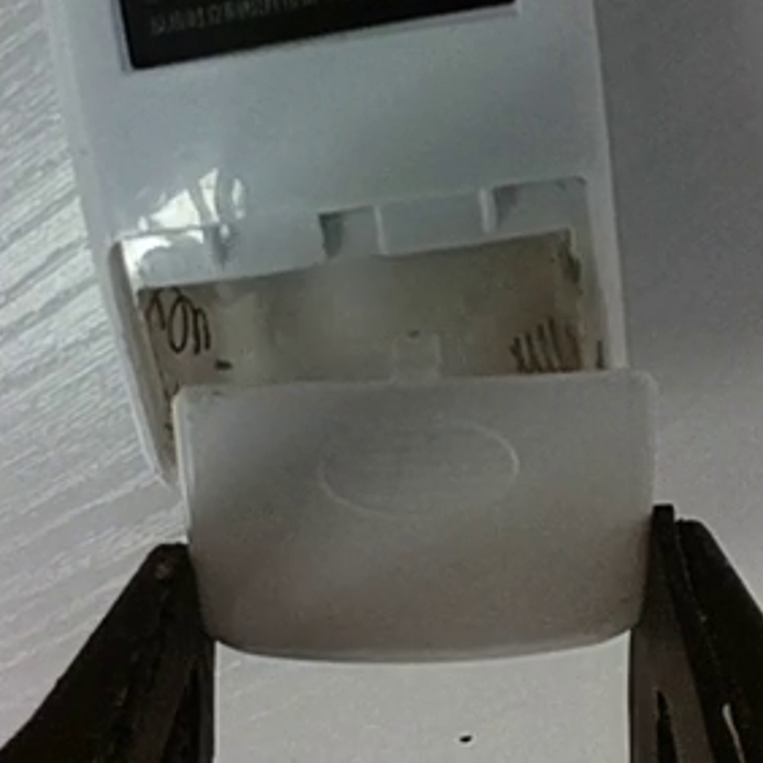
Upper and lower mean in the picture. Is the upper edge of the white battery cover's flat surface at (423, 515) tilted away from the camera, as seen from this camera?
No.
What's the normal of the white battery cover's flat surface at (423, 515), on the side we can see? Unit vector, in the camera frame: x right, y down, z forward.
x=-0.02, y=0.18, z=-0.98
